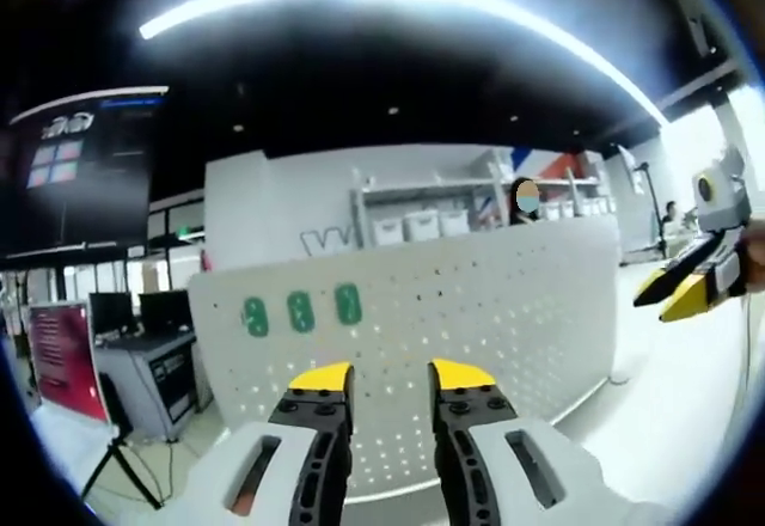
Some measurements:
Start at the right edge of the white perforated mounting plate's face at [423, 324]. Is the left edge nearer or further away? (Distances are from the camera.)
nearer

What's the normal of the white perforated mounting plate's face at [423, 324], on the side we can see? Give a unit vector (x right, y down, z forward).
(0.18, -0.04, -0.98)

